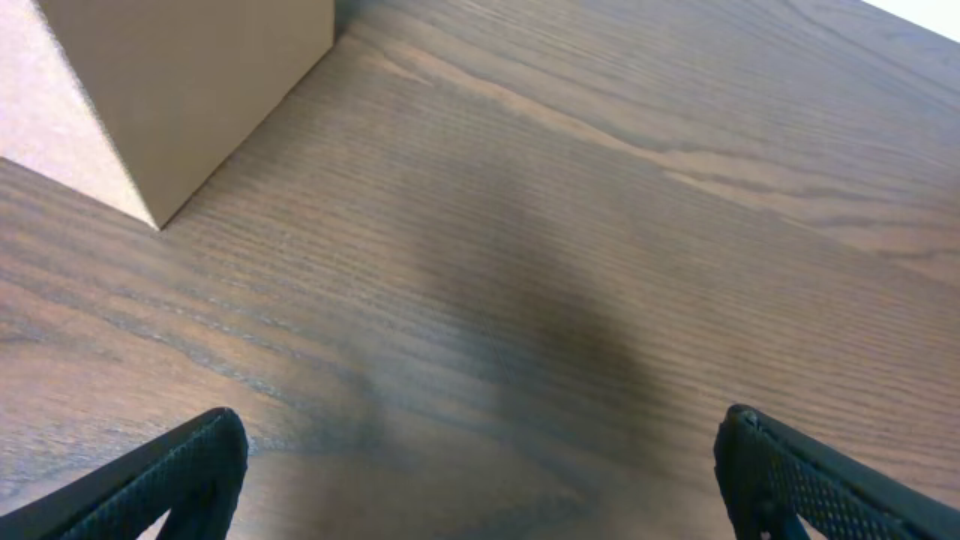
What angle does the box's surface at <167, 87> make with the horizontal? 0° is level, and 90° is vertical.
90 degrees
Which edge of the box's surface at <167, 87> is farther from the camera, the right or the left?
The right edge
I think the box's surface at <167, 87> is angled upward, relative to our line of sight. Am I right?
Nope
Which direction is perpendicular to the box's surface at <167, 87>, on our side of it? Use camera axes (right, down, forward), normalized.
(0.90, 0.43, 0.05)
